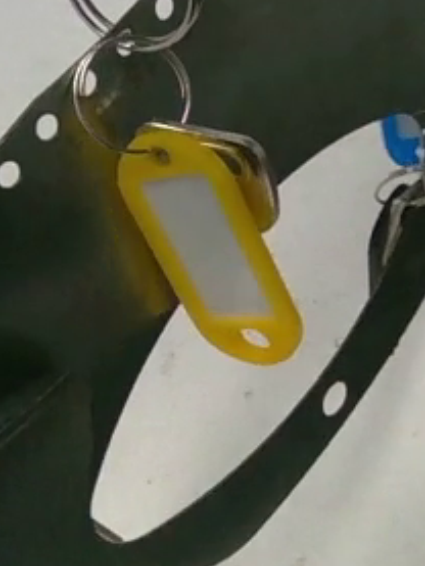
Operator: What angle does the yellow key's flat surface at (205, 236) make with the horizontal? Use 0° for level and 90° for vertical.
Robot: 69 deg
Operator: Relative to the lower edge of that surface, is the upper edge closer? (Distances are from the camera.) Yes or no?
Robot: yes
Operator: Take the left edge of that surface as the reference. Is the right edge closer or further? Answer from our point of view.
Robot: closer
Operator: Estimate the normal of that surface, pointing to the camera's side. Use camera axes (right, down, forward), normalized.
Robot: x=-0.38, y=0.51, z=-0.77
